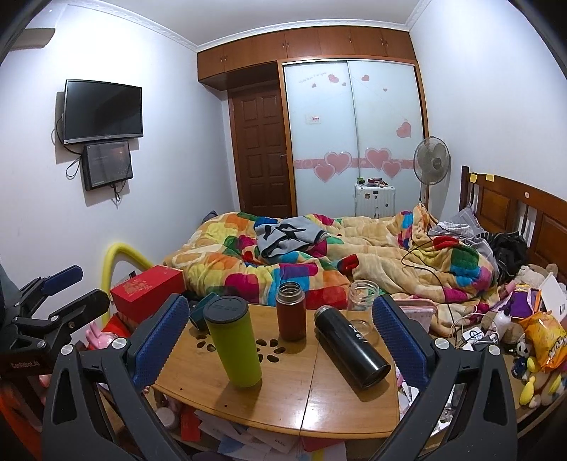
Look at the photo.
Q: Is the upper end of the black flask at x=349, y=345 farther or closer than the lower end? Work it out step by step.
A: Ends: upper x=318, y=308; lower x=380, y=381
Axis, lower to upper (right, down, forward): (-0.33, -0.26, 0.91)
Result: farther
